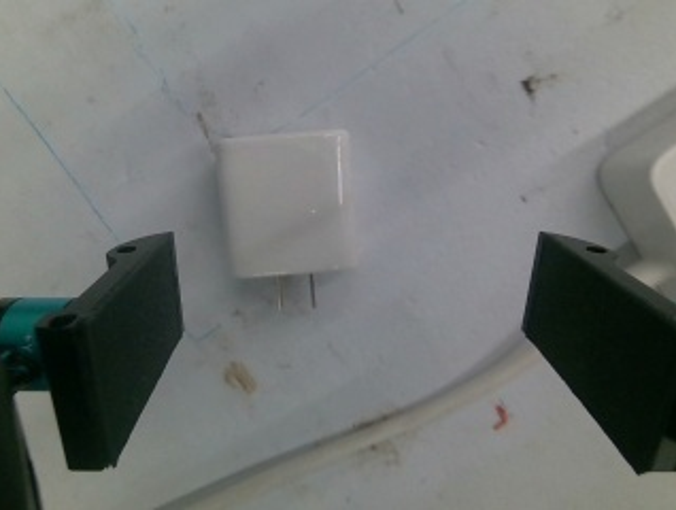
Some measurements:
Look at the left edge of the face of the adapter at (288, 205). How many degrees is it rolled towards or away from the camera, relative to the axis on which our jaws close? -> away from the camera by 1°
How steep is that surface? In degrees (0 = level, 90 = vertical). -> 2°
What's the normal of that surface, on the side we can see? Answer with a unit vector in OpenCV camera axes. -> [0.04, 0.13, -0.99]
